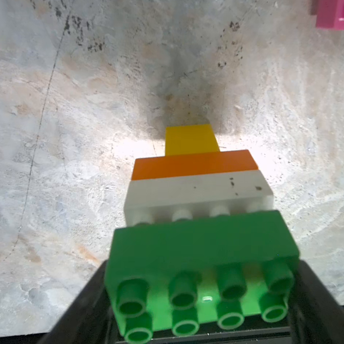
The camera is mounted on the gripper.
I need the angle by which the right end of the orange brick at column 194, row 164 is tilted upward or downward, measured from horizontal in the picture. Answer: 6 deg upward.
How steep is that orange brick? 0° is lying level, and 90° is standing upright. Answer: 1 deg.
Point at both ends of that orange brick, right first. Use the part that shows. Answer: column 257, row 158 and column 130, row 171
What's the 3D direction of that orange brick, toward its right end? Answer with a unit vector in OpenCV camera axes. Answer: (1.00, -0.09, -0.02)
